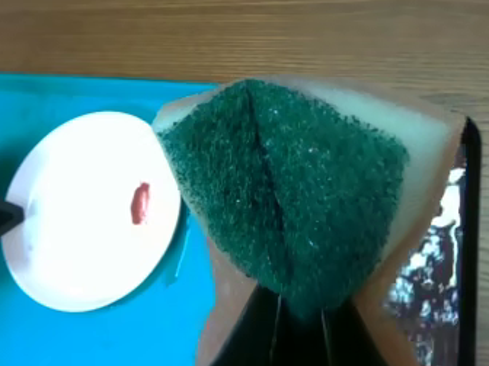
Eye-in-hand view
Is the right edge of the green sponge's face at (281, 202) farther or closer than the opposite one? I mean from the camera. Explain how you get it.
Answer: Normal (right, down, forward): [-0.28, 0.10, -0.95]
Result: Closer
